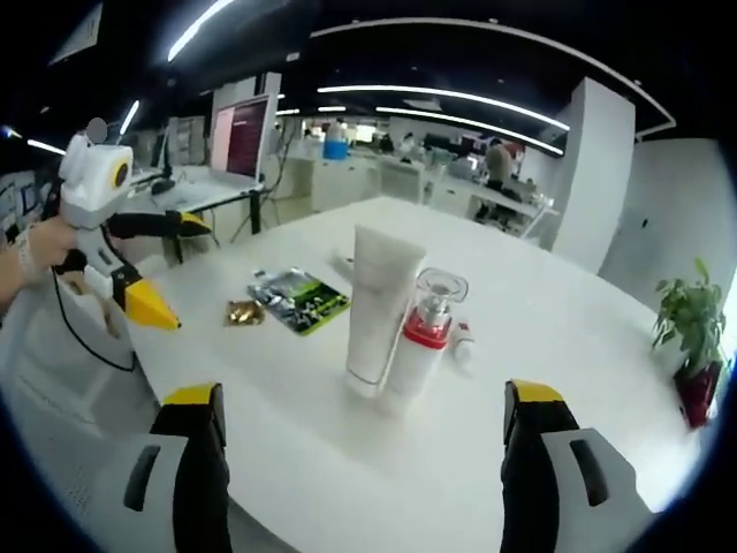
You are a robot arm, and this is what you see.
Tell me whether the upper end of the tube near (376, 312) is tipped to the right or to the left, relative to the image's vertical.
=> right
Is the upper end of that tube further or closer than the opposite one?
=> closer
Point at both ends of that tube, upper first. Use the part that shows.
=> (390, 229) and (360, 395)
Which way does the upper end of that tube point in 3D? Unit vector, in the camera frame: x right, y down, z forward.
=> [0.13, -0.89, -0.44]
